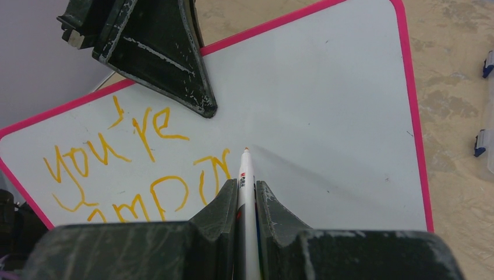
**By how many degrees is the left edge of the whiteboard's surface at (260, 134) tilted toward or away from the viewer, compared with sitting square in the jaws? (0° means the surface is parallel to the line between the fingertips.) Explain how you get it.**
Normal (right, down, forward): [-0.04, 0.32, -0.95]
Line between the fingertips: [1.00, 0.00, -0.02]
Result: away by 2 degrees

